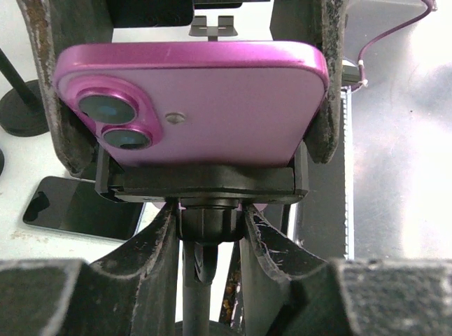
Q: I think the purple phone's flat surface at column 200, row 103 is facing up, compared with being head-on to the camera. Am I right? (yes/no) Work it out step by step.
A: Normal (right, down, forward): [0.02, 0.89, -0.46]
Result: no
